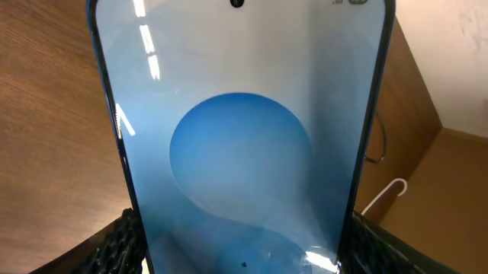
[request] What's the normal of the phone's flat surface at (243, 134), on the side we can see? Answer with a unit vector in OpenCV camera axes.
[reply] x=-0.01, y=0.36, z=-0.93
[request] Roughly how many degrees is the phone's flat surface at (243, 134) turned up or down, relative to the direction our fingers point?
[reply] Up by 5°.
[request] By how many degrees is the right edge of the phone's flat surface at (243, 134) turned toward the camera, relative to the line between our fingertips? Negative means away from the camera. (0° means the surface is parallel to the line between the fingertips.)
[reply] 0
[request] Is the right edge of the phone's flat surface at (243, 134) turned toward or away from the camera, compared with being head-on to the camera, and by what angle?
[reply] Toward by 1°.
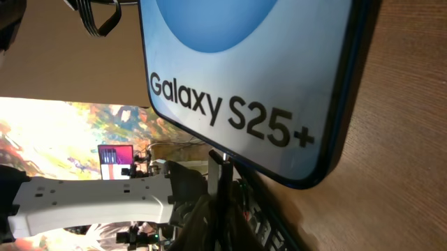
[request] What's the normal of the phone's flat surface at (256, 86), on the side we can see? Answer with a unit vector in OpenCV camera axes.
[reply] x=-0.71, y=0.23, z=-0.67
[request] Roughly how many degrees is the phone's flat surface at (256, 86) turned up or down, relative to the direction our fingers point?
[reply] Up by 5°.
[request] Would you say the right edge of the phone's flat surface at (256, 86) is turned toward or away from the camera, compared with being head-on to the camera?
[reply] Toward.
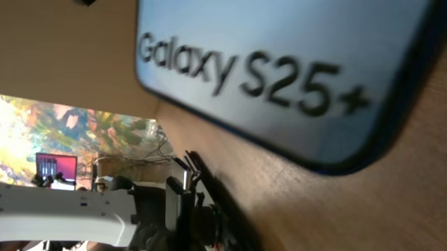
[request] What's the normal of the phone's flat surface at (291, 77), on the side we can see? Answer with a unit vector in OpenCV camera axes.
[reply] x=-0.70, y=0.05, z=-0.71
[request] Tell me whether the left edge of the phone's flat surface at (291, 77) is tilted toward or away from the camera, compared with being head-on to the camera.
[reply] Away.
